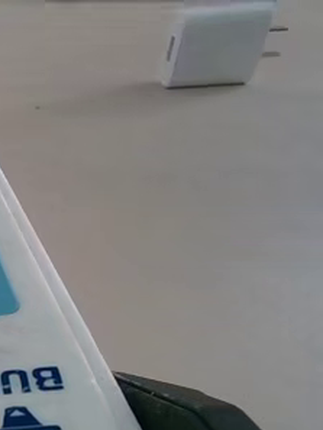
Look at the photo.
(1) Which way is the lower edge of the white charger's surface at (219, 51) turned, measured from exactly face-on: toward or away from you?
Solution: away
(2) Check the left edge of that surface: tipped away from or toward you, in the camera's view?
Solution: toward
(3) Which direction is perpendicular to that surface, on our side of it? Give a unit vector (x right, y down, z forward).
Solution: (0.36, 0.45, -0.82)
